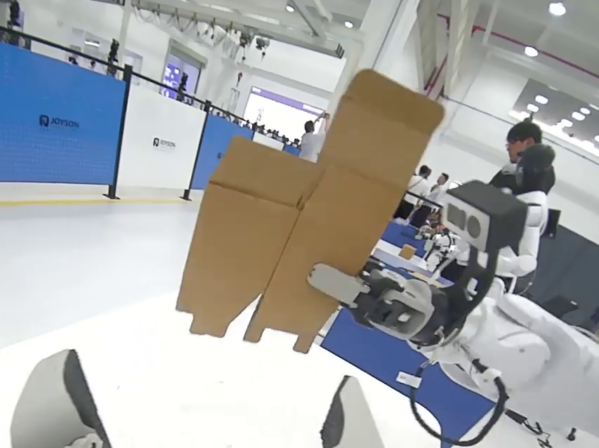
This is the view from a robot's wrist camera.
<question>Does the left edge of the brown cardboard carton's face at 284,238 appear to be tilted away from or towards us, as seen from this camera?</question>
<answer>towards</answer>
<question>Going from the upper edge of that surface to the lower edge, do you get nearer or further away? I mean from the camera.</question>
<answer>further away</answer>
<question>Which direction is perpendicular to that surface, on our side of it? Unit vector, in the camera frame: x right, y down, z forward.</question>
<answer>x=0.27, y=0.33, z=-0.91</answer>
